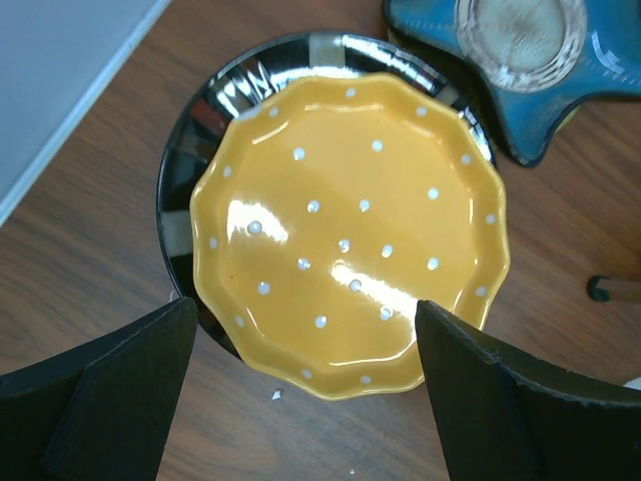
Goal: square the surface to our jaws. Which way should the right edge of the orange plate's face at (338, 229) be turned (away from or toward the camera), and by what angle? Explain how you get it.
Normal (right, down, forward): x=0.16, y=-0.03, z=-0.99
Line between the fingertips: x=1.00, y=0.00, z=0.00
Result: turn it toward the camera by 9 degrees
